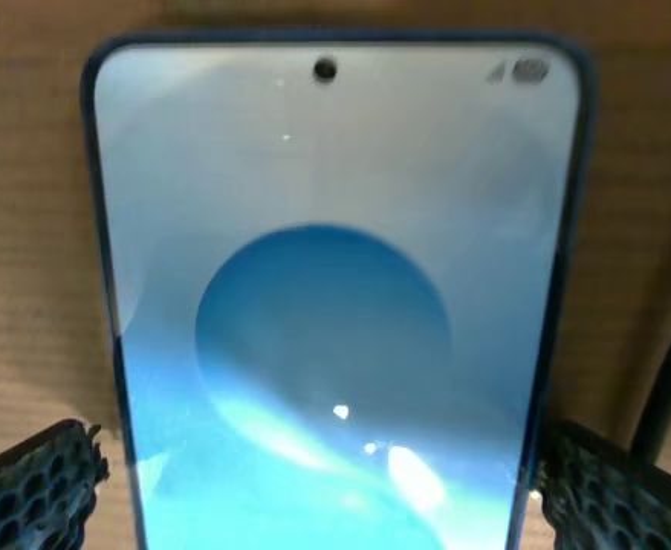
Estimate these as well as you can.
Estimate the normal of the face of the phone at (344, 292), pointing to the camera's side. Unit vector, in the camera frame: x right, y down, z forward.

(-0.02, 0.31, -0.95)

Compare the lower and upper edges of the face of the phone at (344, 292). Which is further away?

Lower

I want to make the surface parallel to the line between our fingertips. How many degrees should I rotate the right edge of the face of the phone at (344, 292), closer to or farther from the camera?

Turn it 4 degrees farther from the camera

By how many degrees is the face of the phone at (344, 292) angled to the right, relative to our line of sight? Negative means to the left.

0

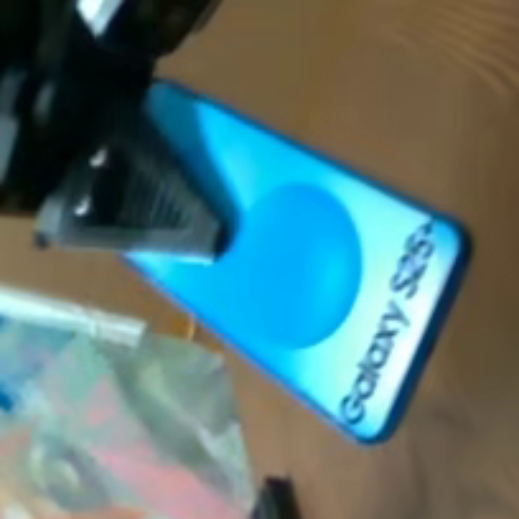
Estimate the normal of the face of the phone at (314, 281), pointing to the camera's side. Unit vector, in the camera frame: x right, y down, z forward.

(-0.68, -0.04, -0.74)

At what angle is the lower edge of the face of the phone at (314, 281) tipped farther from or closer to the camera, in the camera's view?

1 degree closer

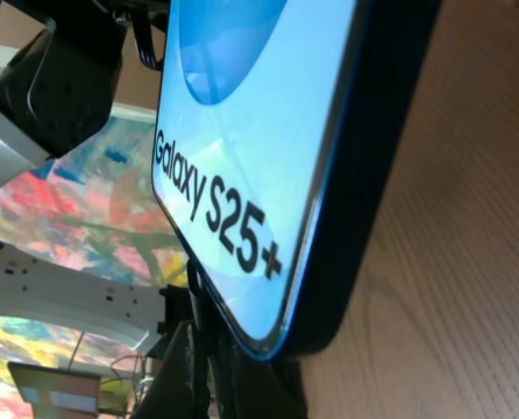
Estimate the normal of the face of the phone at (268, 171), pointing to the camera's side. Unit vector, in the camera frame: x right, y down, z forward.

(-0.87, -0.08, -0.48)

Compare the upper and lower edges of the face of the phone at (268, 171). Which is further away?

Upper

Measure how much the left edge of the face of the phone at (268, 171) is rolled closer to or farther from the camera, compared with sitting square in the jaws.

70 degrees farther

